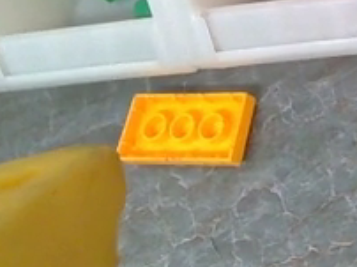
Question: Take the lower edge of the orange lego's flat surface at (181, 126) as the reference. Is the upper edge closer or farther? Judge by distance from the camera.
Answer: farther

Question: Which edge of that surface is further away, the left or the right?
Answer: left

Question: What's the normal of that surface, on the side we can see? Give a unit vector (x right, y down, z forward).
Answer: [-0.56, -0.24, -0.79]

